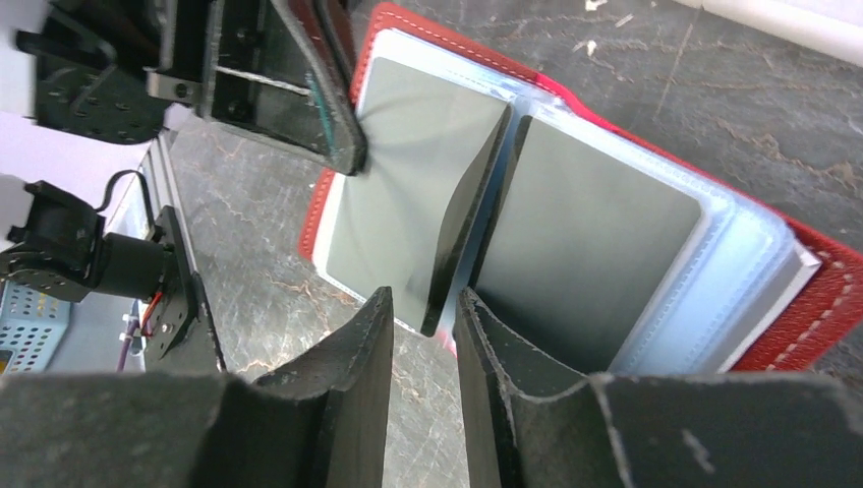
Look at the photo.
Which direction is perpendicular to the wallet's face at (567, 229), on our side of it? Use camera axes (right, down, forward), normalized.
x=-0.60, y=0.09, z=-0.80
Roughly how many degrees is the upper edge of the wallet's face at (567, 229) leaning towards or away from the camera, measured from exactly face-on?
4° towards the camera.
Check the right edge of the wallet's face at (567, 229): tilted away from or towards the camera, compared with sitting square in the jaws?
Towards the camera.
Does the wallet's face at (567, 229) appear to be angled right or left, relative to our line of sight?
Left.
